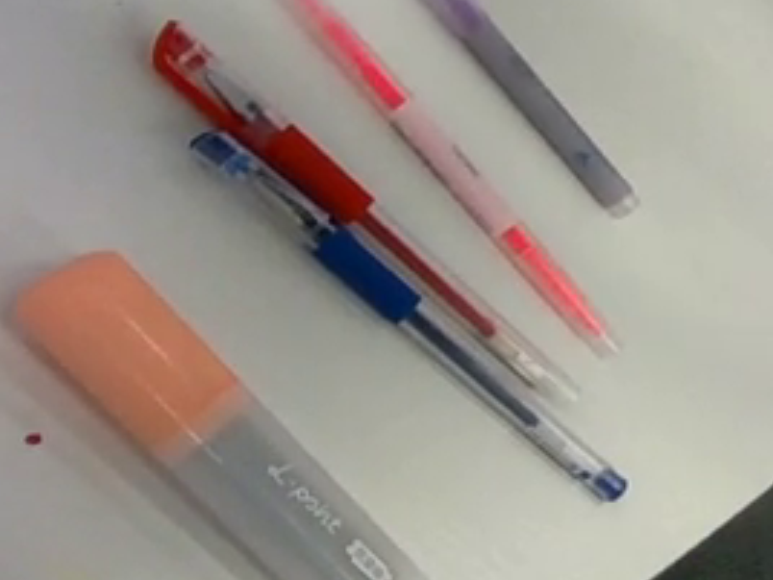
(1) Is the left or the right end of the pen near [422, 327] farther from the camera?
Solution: the right end
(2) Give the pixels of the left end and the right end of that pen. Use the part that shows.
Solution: [205, 131] and [616, 501]
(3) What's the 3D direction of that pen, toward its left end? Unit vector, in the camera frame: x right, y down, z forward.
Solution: x=-0.70, y=-0.69, z=-0.17
